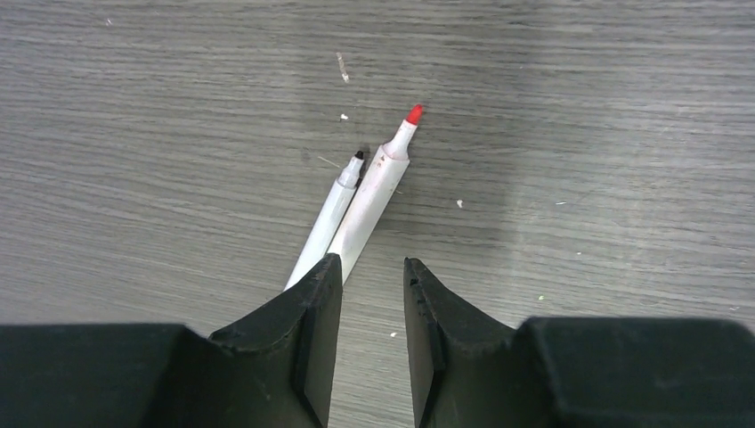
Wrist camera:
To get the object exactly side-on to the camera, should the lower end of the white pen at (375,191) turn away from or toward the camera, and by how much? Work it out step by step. Ends: lower (331,275); upper (420,105)
Axis, upper to lower (right, down, forward): (-0.43, 0.80, 0.42)
Result: Turn it toward the camera by 23 degrees
